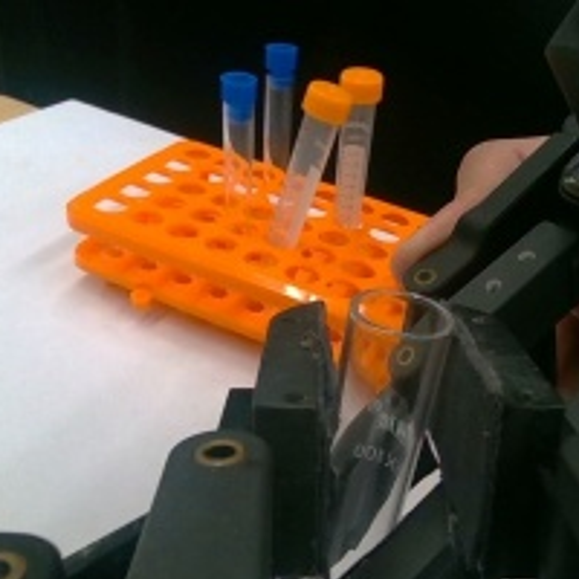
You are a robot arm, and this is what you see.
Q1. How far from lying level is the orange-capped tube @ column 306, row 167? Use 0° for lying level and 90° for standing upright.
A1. 81°.

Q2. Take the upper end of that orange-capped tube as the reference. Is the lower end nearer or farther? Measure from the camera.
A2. Farther.

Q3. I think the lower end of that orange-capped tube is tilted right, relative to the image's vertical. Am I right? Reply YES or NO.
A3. NO

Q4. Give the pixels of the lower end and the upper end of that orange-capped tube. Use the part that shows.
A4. column 281, row 245 and column 332, row 84

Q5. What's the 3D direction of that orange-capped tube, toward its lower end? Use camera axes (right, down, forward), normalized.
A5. (-0.27, 0.76, 0.60)

